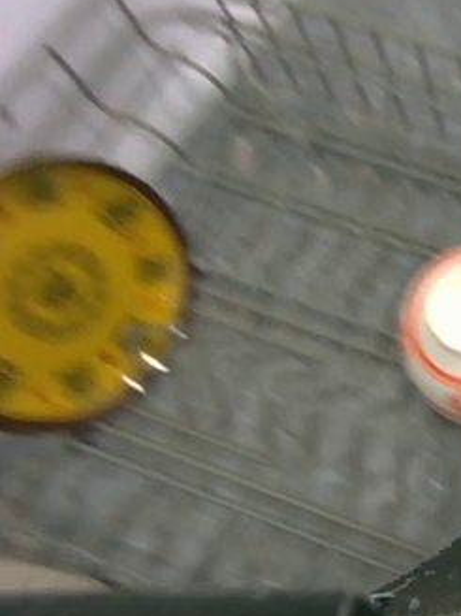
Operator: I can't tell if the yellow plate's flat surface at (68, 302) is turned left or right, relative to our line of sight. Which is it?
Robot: Right
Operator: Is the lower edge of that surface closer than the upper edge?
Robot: Nope
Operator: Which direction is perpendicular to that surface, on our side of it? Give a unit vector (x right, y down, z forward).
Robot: x=0.67, y=0.20, z=-0.71
